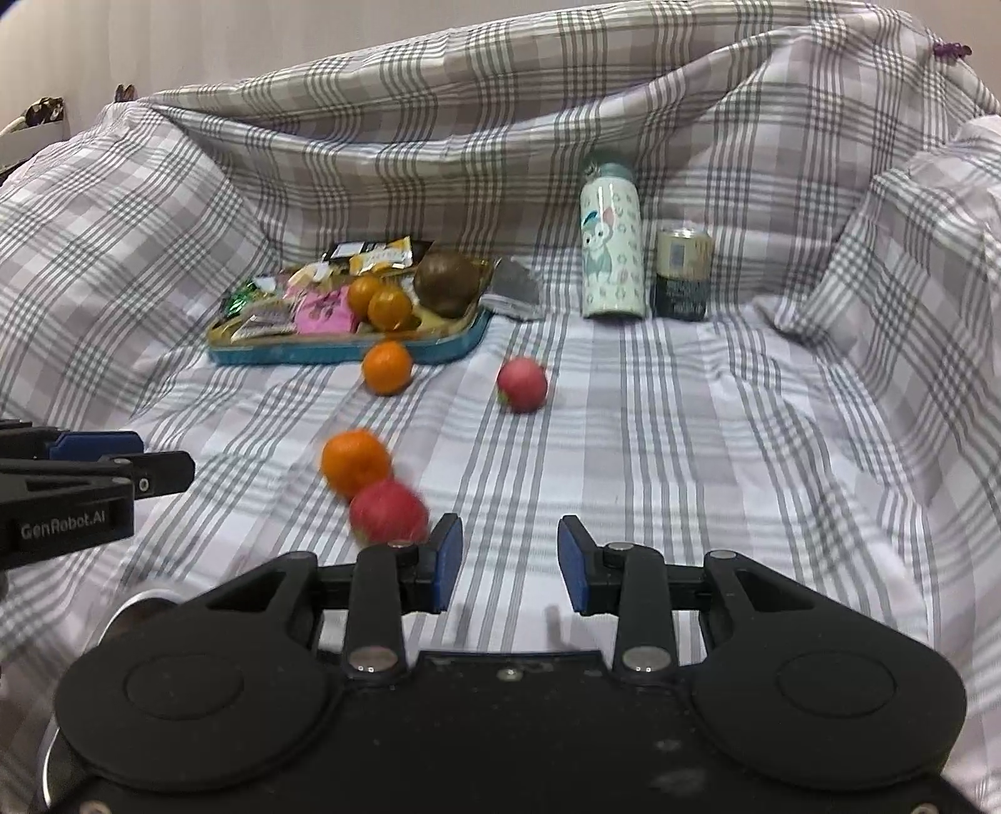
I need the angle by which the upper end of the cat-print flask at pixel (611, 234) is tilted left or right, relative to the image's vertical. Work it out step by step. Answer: Ends: upper (606, 152); lower (613, 316)
Result: left by 2°
